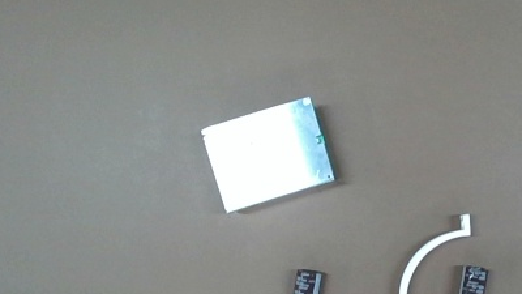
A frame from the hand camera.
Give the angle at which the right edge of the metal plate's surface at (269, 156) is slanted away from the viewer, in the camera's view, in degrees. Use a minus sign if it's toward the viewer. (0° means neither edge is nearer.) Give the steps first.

Normal (right, down, forward): x=-0.21, y=-0.08, z=-0.97
Result: -11

